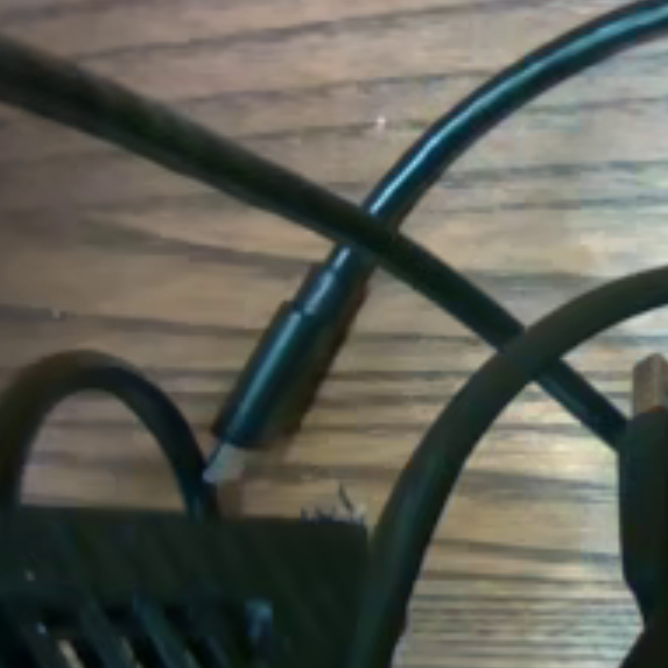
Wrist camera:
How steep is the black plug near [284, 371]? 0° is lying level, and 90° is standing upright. 4 deg.
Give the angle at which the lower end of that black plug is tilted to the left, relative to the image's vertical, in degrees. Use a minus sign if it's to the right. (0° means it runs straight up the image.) 33
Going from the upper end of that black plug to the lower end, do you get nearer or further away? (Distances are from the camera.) Further away.
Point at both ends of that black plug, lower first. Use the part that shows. [213, 482] and [353, 263]
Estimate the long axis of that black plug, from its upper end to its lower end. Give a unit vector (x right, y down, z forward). (-0.52, 0.82, 0.23)
